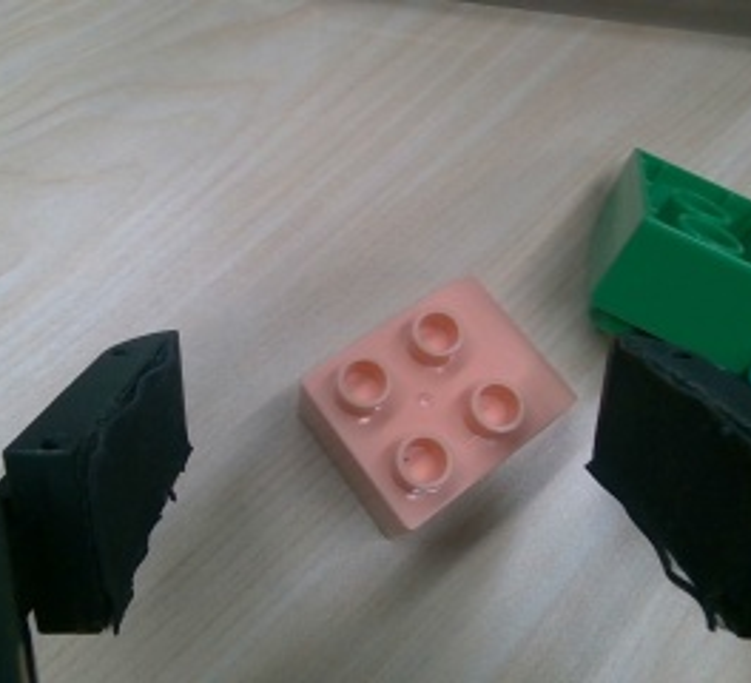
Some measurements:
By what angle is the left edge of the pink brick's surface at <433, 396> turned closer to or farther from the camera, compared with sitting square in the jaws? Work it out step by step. Normal (right, down, forward): (0.12, -0.32, -0.94)
Line between the fingertips: (1.00, 0.01, 0.06)
Result: 4° closer to the camera.
